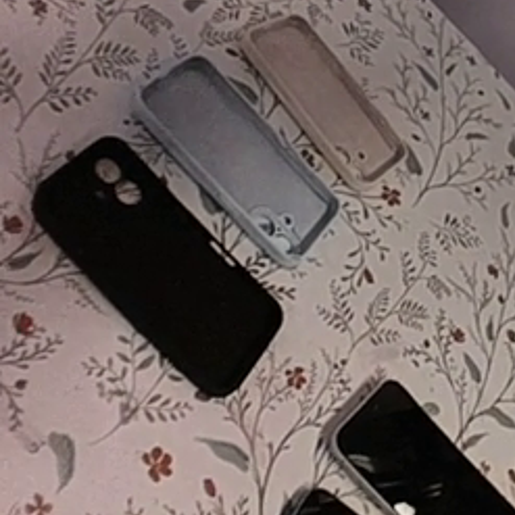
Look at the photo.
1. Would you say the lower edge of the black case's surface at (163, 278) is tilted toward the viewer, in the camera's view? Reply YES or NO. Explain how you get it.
Normal (right, down, forward): (0.43, -0.44, -0.79)
Result: YES
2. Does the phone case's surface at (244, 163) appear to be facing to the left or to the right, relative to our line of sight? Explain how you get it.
Normal (right, down, forward): (0.44, -0.43, -0.79)
Result: to the right
